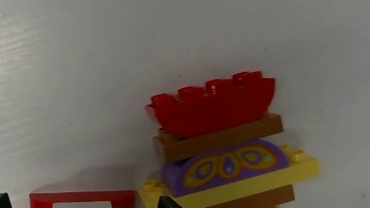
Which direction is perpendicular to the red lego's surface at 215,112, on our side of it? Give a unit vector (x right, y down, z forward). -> x=0.24, y=0.11, z=-0.97
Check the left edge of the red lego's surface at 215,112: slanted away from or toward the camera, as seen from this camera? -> toward the camera
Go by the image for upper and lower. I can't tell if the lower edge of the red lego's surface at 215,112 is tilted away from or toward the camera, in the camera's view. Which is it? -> away from the camera
